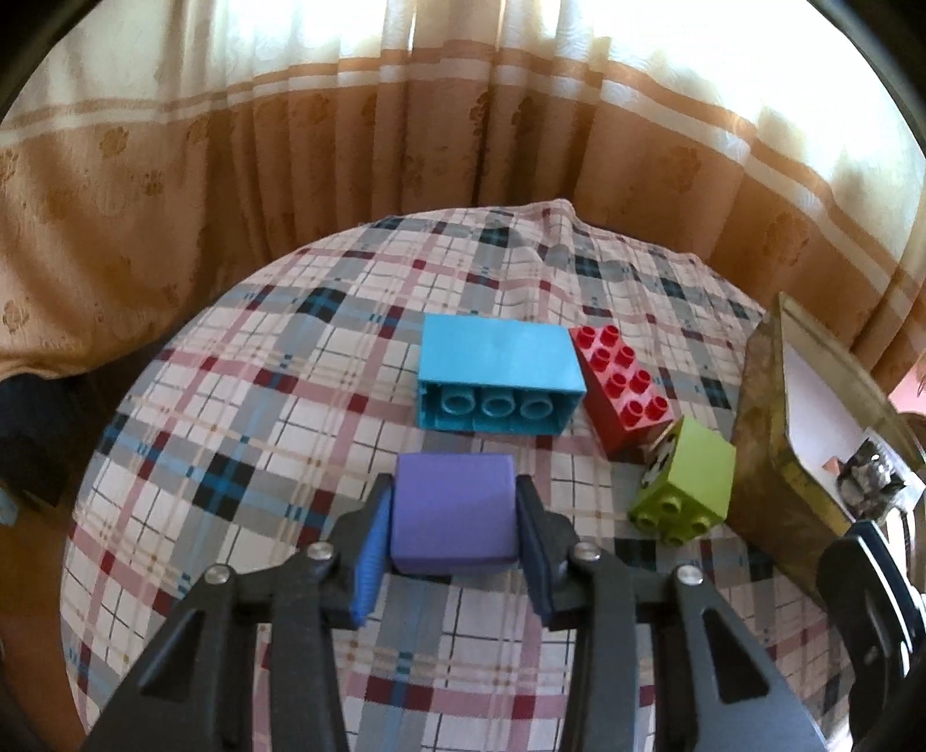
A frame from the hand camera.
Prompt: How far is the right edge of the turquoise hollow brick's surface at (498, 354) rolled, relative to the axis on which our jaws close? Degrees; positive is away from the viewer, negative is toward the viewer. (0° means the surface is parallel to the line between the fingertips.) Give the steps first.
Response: Normal (right, down, forward): x=0.12, y=-0.65, z=-0.75
Line between the fingertips: x=1.00, y=0.01, z=0.04
Result: 5

